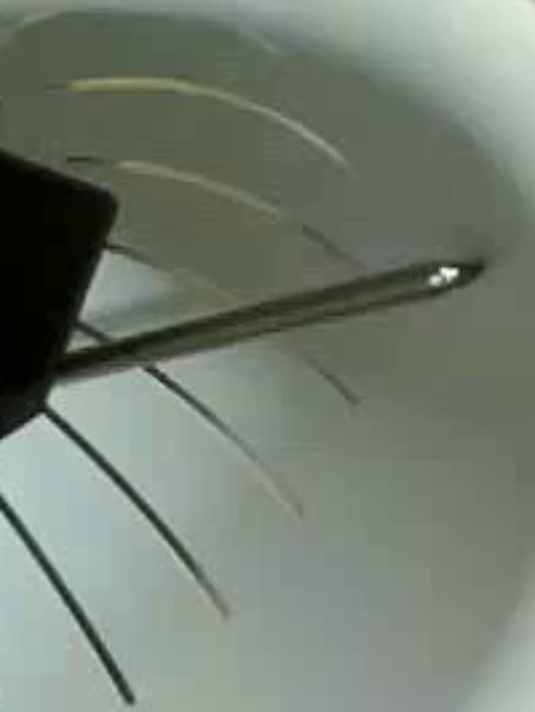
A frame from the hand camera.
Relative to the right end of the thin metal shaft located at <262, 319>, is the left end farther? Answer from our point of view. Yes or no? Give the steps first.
Ends: left <52, 370>; right <483, 265>
Axis, right to left (right, down, forward): (-0.91, 0.22, 0.35)
Result: Yes

